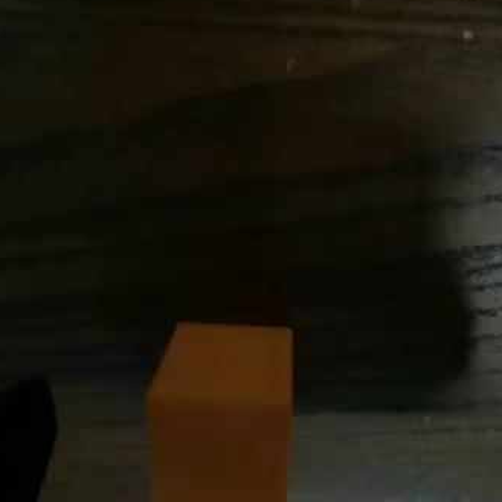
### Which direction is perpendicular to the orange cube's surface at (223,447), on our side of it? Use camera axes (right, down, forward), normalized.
(-0.08, 0.29, -0.95)

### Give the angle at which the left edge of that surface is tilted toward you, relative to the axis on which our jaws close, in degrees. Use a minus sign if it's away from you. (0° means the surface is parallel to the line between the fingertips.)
2

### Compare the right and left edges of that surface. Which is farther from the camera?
The left edge

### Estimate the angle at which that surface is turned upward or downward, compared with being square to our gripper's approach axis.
Upward by 12 degrees

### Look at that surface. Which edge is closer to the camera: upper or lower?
The upper edge

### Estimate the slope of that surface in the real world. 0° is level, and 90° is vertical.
2 degrees

